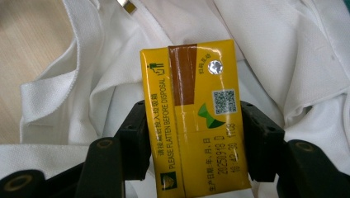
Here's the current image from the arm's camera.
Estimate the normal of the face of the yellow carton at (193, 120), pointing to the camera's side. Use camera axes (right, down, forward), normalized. (0.02, 0.06, -1.00)
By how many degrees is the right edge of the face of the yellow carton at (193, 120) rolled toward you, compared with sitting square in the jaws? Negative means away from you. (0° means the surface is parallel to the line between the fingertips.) -1
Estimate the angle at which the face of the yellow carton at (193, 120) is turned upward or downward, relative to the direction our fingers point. up by 14 deg
